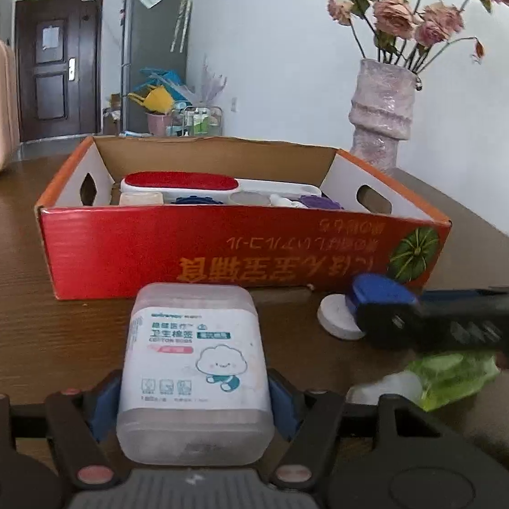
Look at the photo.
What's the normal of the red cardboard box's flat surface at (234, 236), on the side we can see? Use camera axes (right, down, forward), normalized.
(0.27, 0.56, -0.78)
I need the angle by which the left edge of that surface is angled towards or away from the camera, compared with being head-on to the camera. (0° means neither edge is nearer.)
towards the camera by 15°
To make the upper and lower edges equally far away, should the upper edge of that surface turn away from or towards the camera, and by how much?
turn it away from the camera by 32°
